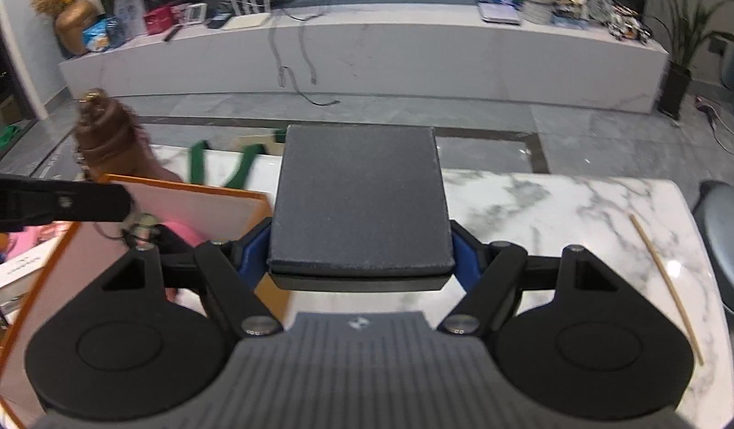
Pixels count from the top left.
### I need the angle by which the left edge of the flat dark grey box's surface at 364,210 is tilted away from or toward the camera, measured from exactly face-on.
Toward by 2°

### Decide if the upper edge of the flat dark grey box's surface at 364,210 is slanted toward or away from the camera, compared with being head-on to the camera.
Away

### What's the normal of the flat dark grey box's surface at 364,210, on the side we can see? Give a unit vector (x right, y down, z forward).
[0.04, -0.43, -0.90]

